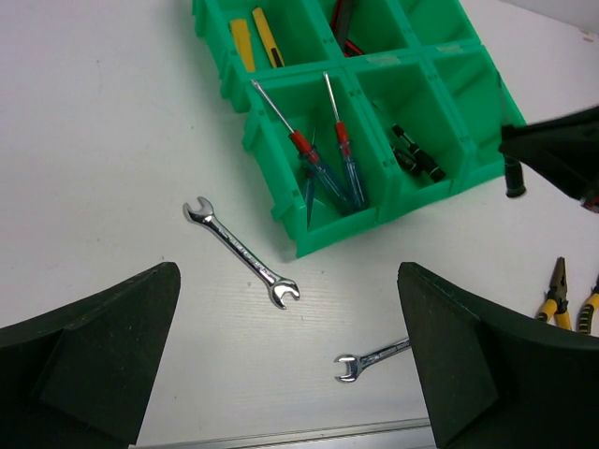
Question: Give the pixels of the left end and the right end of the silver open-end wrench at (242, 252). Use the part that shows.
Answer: (188, 200) and (295, 303)

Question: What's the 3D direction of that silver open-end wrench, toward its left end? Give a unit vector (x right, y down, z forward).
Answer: [-0.71, -0.70, -0.04]

